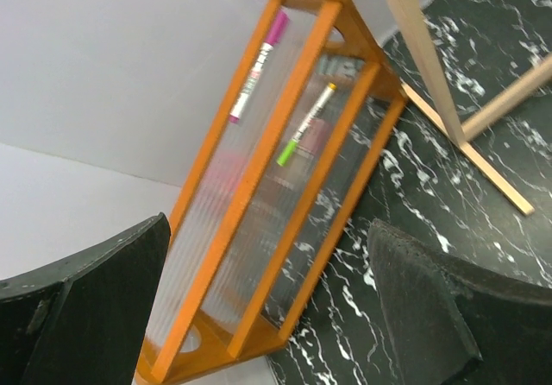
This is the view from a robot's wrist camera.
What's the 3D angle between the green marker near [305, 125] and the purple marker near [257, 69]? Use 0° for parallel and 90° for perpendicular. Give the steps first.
Ends: lower [278, 164]; upper [333, 83]
Axis, upper to lower (right, down, forward): (-0.56, 0.81, 0.19)
Other ends: upper [284, 12]; lower [231, 122]
Other axis, lower to upper: (0.44, -0.89, -0.06)
Result: 11 deg.
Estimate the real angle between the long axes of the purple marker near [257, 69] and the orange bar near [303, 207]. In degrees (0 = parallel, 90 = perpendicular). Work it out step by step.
Ends: upper [284, 12]; lower [231, 122]
Axis, lower to upper (right, down, forward): (0.44, -0.89, -0.06)
Other ends: upper [374, 62]; lower [230, 354]
Other axis, lower to upper: (0.43, -0.90, -0.09)
Result: 2 deg.
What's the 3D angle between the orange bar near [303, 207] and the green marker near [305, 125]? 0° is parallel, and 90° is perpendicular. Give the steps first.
Ends: lower [230, 354]; upper [374, 62]
Axis, upper to lower (right, down, forward): (-0.43, 0.90, 0.09)
Other ends: upper [333, 83]; lower [278, 164]
Other axis, lower to upper: (0.56, -0.81, -0.19)
Result: 10 deg.
